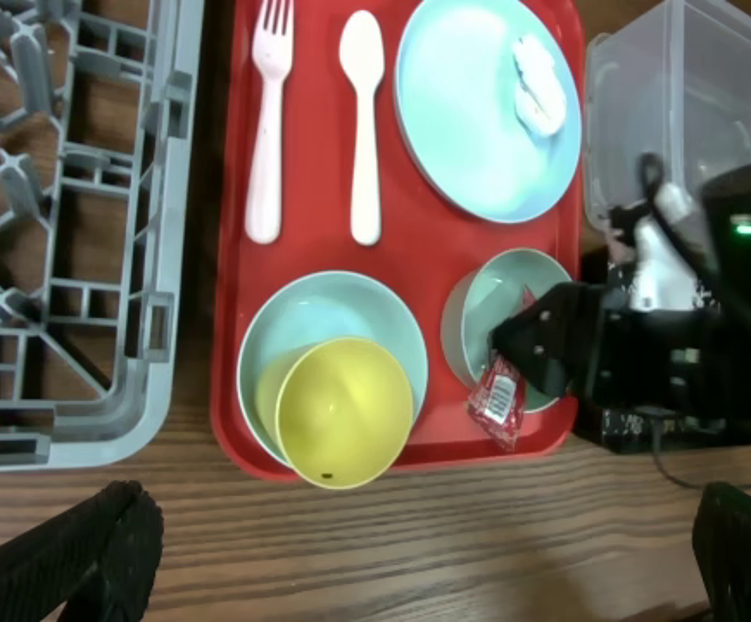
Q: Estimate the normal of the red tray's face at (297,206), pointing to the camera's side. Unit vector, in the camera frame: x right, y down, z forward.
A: x=0.46, y=-0.04, z=-0.89
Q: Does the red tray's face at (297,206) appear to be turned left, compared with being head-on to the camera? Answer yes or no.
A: No
